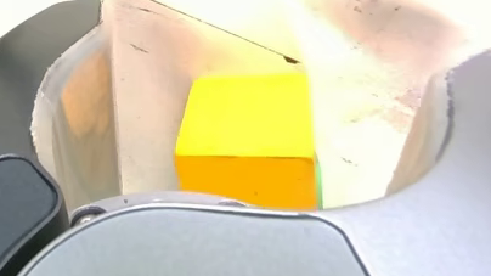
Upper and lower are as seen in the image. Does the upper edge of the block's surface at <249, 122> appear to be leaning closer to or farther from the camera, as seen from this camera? farther from the camera
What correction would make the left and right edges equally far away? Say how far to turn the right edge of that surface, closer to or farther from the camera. turn it farther from the camera by 10 deg
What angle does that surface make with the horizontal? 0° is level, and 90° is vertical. 90 deg
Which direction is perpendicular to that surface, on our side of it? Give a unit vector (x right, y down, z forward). x=-0.12, y=-0.73, z=-0.67
